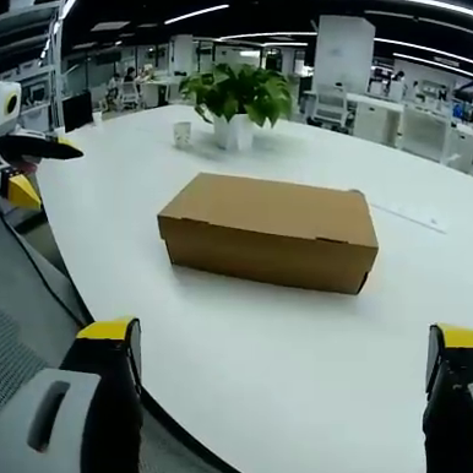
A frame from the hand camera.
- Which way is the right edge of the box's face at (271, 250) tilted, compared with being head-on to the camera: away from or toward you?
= toward me
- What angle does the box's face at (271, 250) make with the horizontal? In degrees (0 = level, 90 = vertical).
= 89°
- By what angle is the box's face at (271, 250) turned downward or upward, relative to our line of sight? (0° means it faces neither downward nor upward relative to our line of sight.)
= 41° downward
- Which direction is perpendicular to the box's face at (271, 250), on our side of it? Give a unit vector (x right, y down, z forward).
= [-0.29, 0.60, -0.75]
